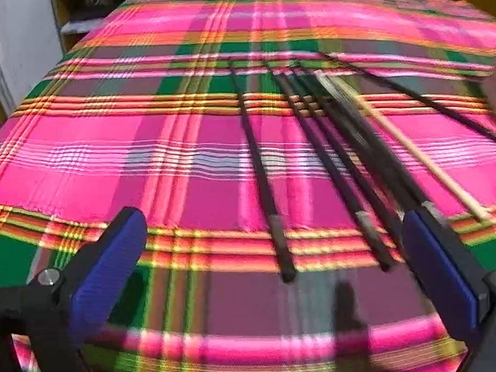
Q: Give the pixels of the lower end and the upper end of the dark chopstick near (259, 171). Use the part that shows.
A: (291, 282) and (230, 60)
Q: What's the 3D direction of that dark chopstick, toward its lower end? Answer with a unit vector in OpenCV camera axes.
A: (0.17, 0.74, -0.65)
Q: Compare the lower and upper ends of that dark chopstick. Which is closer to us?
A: The lower end.
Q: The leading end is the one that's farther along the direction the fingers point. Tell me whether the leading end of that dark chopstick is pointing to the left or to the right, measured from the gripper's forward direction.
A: To the left.
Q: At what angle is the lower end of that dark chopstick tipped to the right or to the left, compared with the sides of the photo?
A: 15° to the right.
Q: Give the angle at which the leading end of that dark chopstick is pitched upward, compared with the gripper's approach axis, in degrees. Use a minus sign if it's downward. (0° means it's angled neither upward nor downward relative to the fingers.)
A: 22
